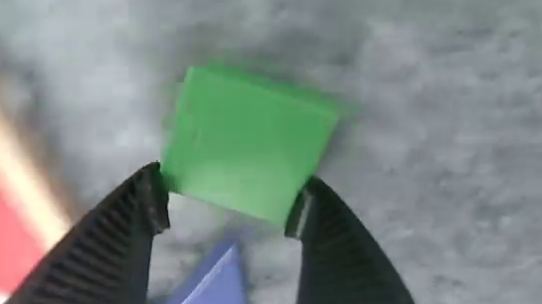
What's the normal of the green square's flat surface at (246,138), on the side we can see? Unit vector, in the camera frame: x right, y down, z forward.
(0.00, 0.48, -0.88)
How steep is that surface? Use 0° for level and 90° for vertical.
2 degrees
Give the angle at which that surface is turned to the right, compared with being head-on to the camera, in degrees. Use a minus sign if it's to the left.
-3
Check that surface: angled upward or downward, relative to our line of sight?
Down
